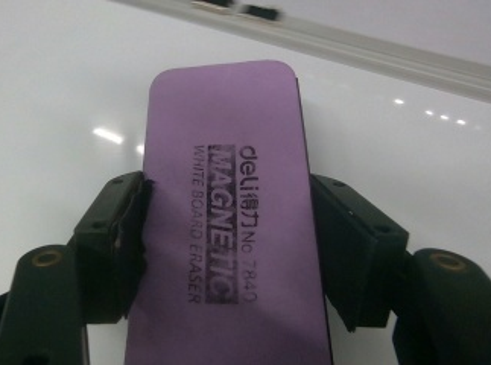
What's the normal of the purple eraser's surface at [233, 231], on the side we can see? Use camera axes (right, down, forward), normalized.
[0.00, -0.32, -0.95]

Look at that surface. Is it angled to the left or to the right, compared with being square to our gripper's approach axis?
to the left

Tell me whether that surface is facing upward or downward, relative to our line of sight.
upward

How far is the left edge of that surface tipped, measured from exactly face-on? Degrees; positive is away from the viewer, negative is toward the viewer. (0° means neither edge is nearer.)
2

